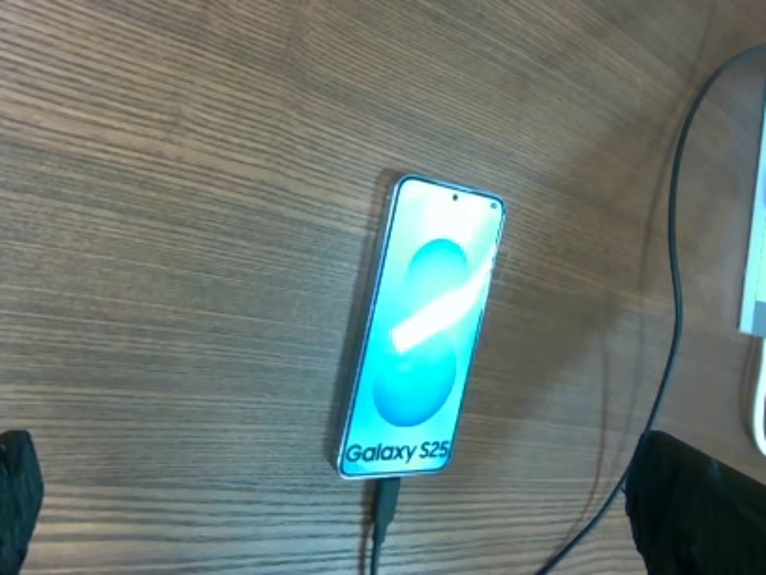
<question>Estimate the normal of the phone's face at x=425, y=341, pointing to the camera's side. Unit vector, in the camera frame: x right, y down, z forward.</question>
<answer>(0.55, 0.21, -0.81)</answer>
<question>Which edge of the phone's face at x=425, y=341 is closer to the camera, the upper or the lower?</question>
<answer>upper</answer>
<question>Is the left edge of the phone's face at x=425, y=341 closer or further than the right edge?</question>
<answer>closer</answer>
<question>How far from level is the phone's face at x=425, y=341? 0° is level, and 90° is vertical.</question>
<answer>2°</answer>
